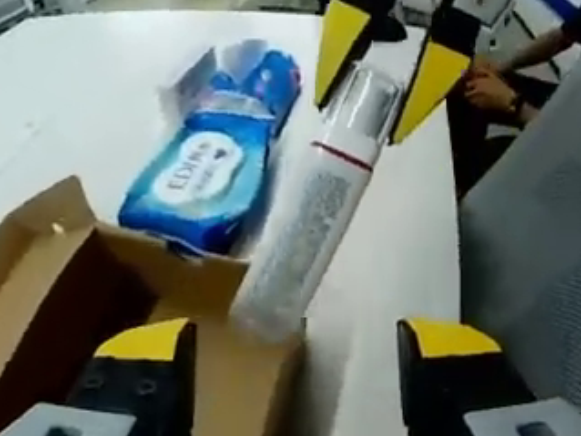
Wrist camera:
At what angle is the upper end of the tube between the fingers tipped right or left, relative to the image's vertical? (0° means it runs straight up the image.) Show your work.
Ends: upper column 382, row 72; lower column 256, row 335
Result: right by 26 degrees

